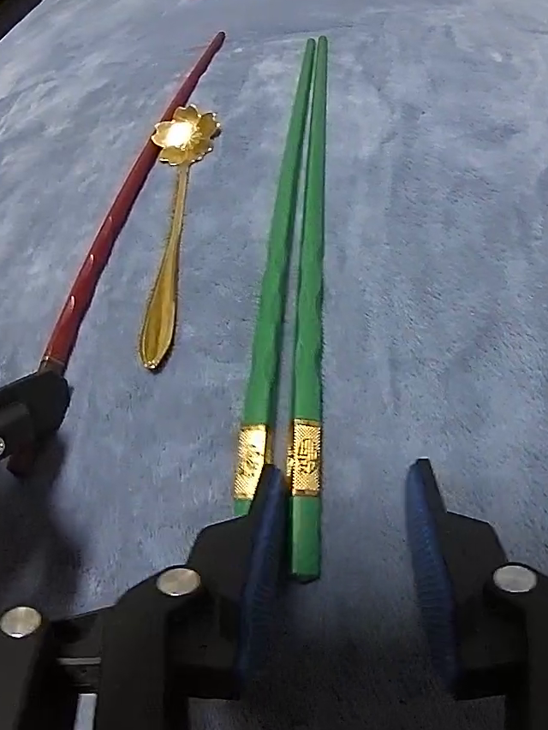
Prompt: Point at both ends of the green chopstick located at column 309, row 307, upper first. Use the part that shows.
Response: column 322, row 36 and column 304, row 580

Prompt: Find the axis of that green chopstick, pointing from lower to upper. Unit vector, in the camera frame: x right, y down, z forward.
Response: [0.06, -0.88, 0.47]

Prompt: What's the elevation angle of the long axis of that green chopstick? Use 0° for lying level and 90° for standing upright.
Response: 1 degree.

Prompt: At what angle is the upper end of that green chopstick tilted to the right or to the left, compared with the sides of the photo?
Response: To the right by 2 degrees.

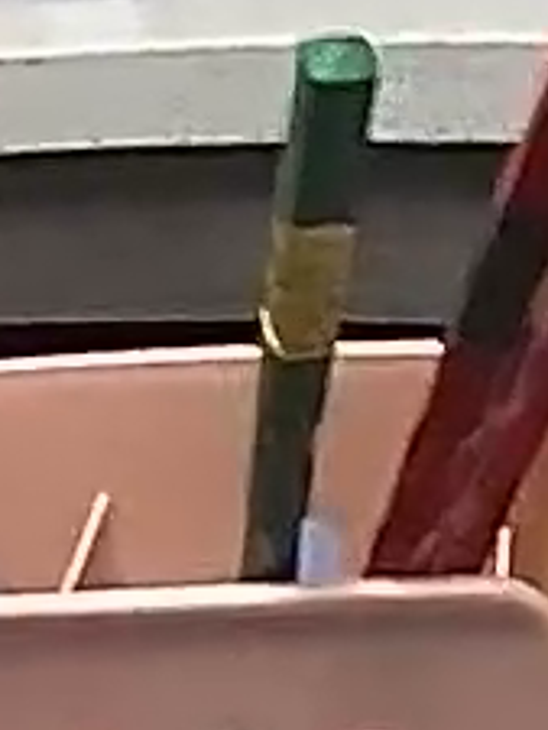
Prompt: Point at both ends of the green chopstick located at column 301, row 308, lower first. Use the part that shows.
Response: column 267, row 583 and column 342, row 35

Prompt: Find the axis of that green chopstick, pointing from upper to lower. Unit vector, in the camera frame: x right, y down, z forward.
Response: [-0.07, 0.66, 0.74]

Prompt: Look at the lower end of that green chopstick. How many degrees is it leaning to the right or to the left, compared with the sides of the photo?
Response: To the left by 8 degrees.

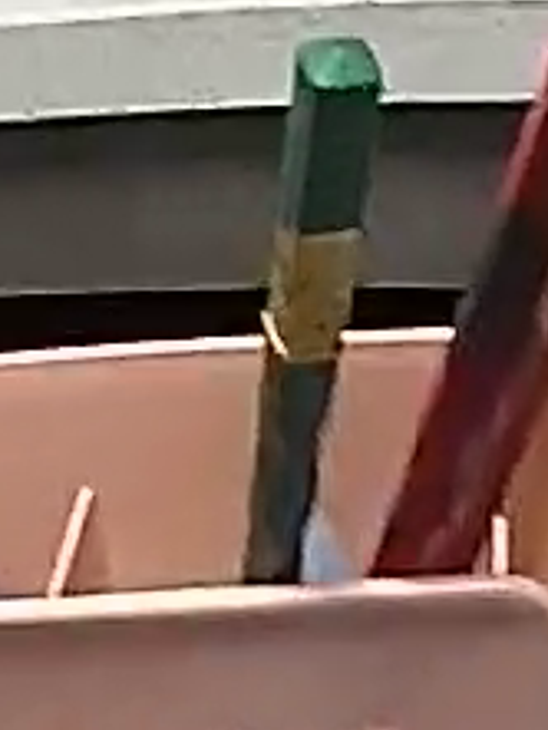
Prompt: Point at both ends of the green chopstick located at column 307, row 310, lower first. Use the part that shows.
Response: column 269, row 585 and column 347, row 36

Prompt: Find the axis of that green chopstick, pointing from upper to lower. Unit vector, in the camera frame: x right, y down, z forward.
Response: [-0.08, 0.65, 0.76]

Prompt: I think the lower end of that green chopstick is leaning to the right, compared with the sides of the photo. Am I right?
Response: No.

